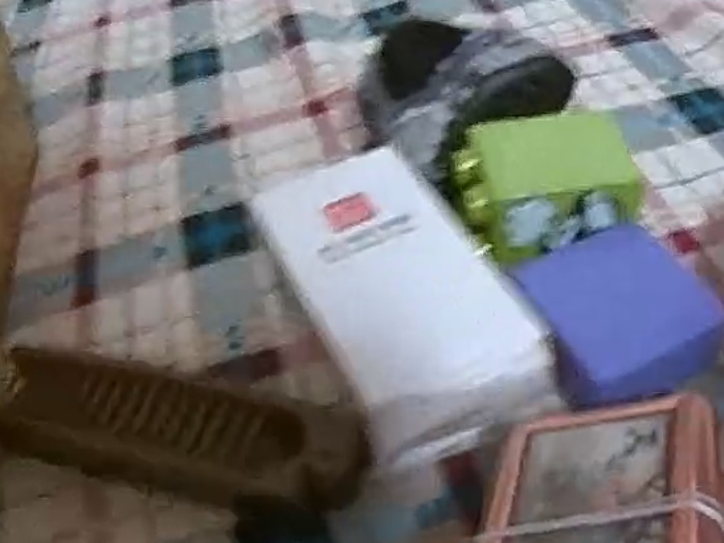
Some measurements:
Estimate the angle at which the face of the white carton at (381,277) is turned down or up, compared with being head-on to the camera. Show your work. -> Normal (right, down, forward): (-0.11, -0.71, -0.69)
Result: 45 degrees up
